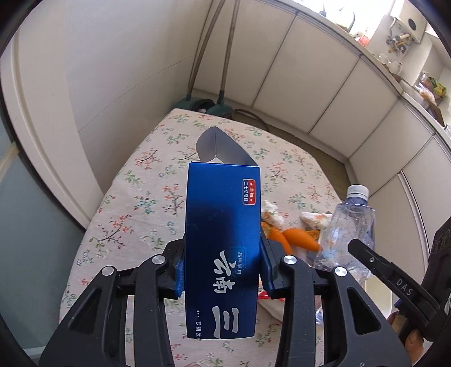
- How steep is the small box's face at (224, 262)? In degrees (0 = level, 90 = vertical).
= 24°
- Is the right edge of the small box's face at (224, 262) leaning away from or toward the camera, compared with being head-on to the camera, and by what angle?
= 7° away
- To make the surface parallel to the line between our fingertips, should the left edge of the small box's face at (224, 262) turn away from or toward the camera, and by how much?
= Turn it 7° away from the camera
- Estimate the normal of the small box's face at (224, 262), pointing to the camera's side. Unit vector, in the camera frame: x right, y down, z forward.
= [0.13, -0.22, -0.97]
